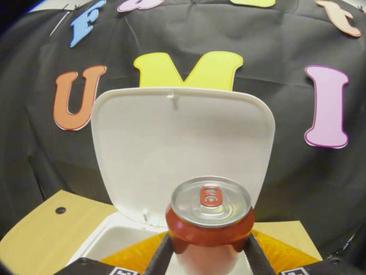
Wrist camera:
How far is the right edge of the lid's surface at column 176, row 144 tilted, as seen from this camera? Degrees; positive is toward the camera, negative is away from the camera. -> 13
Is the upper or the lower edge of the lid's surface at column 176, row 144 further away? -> lower
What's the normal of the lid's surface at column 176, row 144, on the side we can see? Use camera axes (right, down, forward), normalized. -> [-0.18, 0.33, -0.93]
